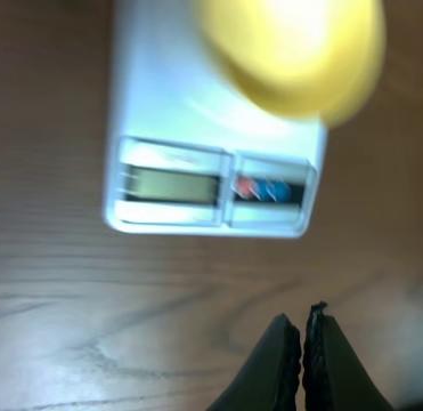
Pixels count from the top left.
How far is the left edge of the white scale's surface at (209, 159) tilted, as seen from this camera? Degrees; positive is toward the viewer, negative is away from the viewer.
19
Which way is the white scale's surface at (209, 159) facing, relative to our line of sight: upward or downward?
down
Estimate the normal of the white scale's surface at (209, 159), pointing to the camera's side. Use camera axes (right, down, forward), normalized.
x=0.32, y=0.28, z=-0.91
